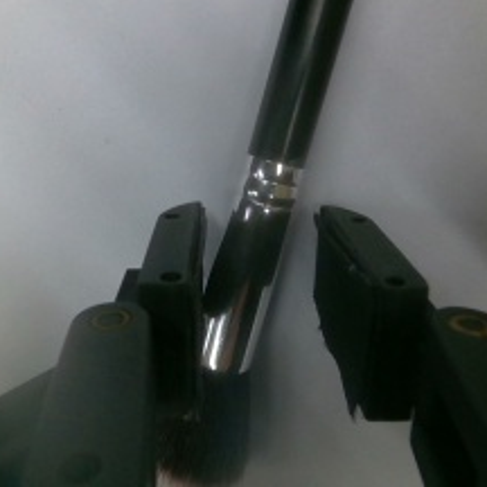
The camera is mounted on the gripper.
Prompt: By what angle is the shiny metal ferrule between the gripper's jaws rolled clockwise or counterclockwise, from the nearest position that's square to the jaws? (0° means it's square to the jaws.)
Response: Clockwise by 14°

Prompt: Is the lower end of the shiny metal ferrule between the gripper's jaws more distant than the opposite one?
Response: Yes

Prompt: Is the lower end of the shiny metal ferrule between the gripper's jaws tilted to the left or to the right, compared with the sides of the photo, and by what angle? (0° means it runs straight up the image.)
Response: To the left by 15°

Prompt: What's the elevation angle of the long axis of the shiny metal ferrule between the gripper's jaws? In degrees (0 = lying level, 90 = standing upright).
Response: 4°

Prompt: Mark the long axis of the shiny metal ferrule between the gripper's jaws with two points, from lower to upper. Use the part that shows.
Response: (218, 372) and (274, 161)

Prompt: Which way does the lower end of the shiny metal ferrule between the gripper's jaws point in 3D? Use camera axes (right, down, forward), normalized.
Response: x=-0.25, y=0.95, z=0.20

